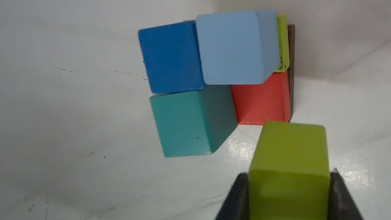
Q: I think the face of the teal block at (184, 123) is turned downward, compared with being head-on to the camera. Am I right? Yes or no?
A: Yes.
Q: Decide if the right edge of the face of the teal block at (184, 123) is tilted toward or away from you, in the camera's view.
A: Toward.
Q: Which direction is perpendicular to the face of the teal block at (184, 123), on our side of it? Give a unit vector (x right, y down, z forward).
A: (-0.54, 0.36, -0.76)
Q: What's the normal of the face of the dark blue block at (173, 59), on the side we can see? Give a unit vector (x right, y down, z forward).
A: (-0.54, 0.37, -0.76)
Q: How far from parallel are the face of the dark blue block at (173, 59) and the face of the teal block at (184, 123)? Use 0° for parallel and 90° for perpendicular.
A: 0 degrees.
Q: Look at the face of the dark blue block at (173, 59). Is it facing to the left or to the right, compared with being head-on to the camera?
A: Left.
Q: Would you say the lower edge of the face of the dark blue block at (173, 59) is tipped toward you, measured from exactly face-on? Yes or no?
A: No.
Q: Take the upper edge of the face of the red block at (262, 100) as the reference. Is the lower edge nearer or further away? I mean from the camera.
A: Further away.
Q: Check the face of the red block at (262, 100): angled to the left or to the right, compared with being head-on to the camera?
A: Left.
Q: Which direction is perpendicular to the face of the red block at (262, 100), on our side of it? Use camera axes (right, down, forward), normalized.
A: (-0.53, 0.37, -0.77)
